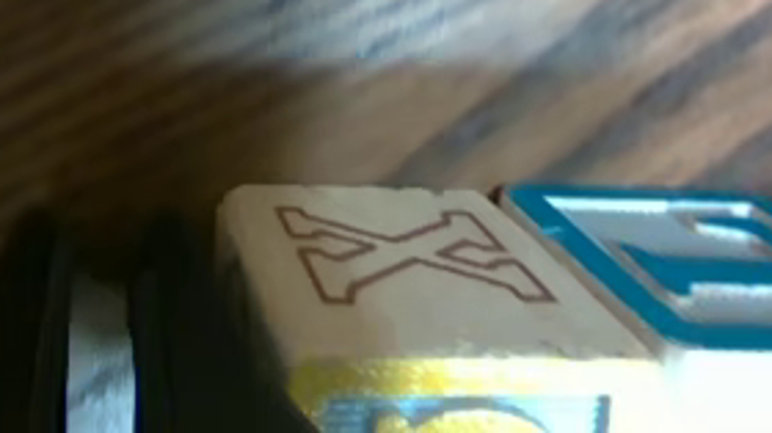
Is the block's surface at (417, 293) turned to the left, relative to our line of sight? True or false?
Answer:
false
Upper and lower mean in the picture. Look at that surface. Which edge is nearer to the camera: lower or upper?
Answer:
the lower edge
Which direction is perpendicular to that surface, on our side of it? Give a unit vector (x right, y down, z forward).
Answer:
x=0.13, y=-0.85, z=-0.51
